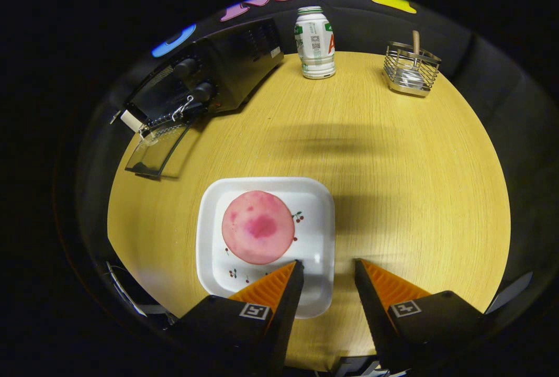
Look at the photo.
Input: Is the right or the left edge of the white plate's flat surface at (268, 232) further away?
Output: Left.
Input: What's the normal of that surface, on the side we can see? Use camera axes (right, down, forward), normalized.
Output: (-0.33, -0.31, -0.89)
